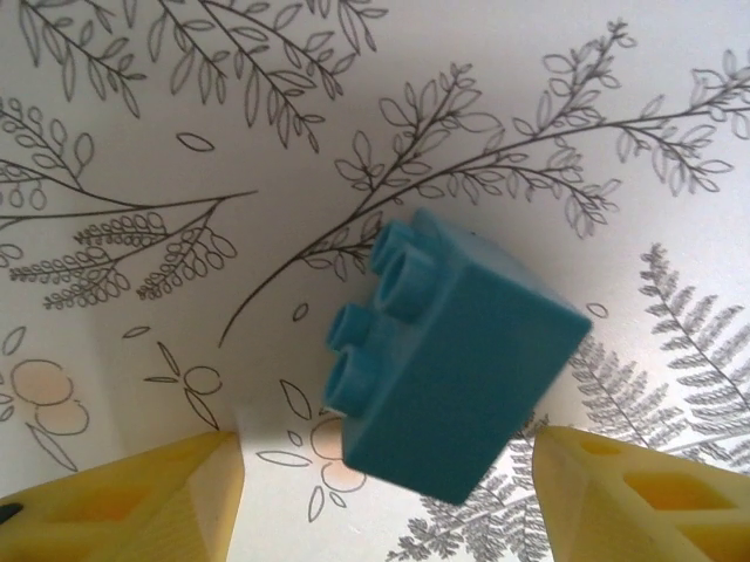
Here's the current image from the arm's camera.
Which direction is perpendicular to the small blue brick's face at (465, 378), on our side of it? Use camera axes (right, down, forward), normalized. x=0.05, y=0.34, z=-0.94
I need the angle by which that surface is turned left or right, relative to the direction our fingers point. Right by 4 deg
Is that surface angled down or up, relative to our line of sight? Down
